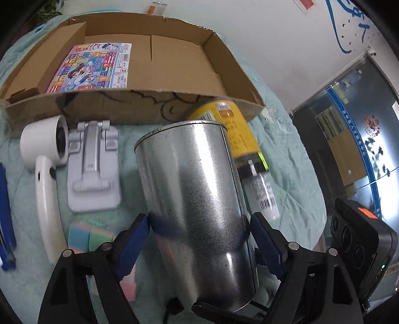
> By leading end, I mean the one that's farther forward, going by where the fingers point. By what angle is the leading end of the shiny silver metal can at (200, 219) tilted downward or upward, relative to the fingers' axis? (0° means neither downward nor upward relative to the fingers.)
Up by 65°.
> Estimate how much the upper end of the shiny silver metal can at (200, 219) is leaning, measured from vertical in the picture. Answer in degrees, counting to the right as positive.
-13
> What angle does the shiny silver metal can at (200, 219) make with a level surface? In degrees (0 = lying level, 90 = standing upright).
6°.
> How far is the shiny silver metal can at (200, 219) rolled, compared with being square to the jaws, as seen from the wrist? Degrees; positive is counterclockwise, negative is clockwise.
14
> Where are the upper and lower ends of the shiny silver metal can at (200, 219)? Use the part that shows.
(179, 122) and (222, 314)
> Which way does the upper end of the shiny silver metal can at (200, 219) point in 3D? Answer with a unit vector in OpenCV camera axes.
x=-0.21, y=-0.95, z=0.22
